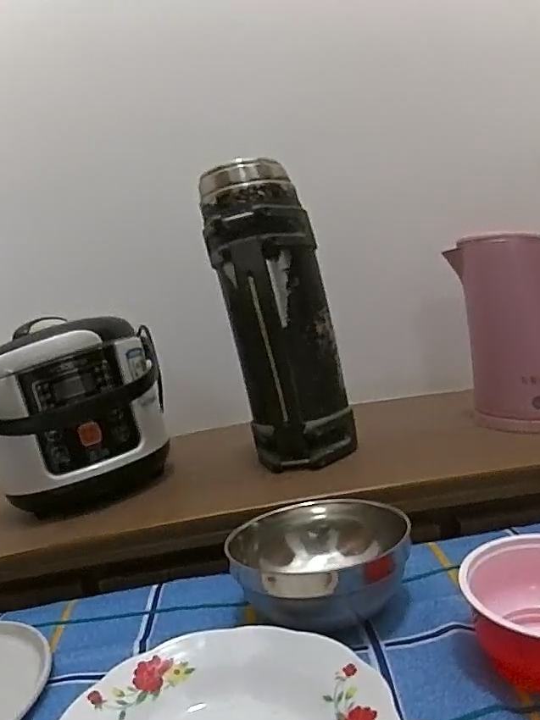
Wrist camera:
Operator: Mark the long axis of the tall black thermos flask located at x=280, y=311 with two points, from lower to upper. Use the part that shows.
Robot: x=310, y=469 and x=240, y=158
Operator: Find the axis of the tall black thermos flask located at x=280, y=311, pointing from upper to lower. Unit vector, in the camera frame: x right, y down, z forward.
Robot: (0.19, 0.98, 0.06)
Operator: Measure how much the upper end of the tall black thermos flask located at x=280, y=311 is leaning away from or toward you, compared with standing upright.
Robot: 1 degree away
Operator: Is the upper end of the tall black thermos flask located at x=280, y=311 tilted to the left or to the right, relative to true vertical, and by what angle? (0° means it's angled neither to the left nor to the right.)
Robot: 0 degrees
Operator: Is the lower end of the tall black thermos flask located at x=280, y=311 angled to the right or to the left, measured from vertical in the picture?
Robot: Right
